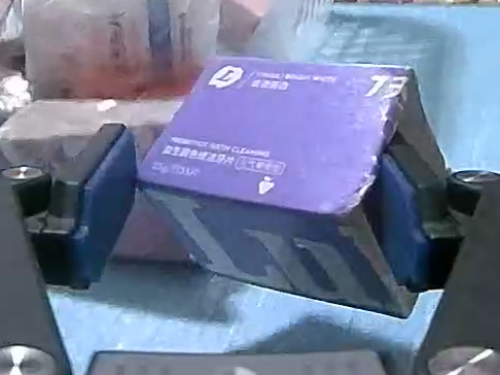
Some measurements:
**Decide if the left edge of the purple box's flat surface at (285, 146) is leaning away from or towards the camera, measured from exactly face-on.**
away from the camera

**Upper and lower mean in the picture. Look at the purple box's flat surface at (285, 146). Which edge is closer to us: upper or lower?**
the lower edge

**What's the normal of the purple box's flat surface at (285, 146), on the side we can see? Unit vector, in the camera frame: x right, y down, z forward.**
x=-0.28, y=-0.57, z=-0.77

